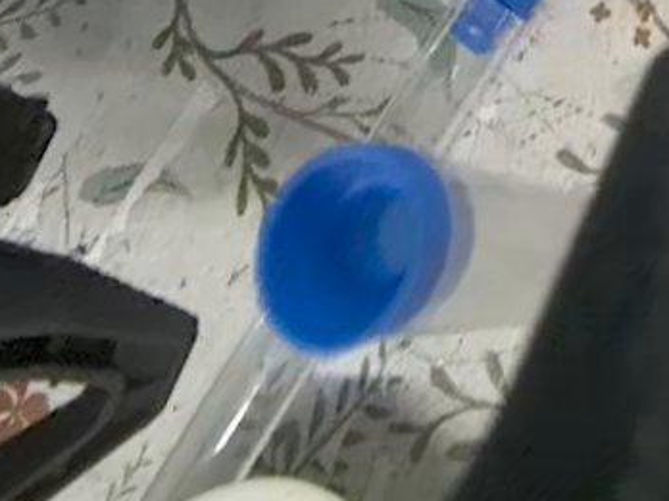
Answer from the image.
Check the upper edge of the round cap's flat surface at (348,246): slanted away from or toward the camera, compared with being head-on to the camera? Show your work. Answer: Normal (right, down, forward): [-0.30, -0.15, -0.94]
Result: Away.
